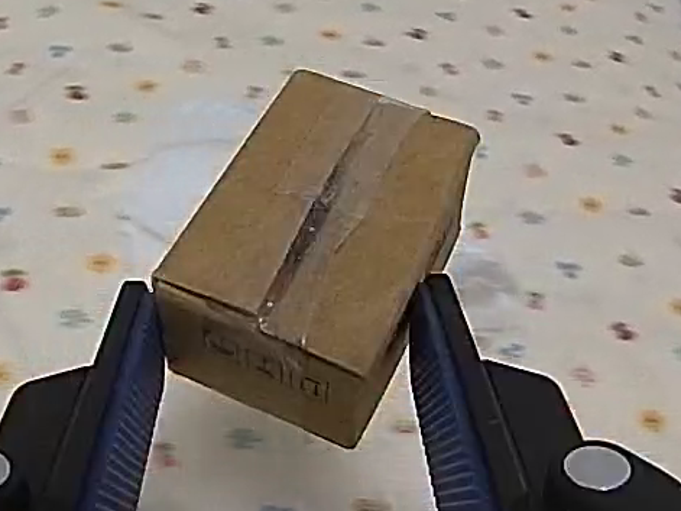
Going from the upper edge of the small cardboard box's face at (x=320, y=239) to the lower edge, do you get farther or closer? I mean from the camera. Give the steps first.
Normal (right, down, forward): (0.06, -0.55, -0.83)
Result: closer

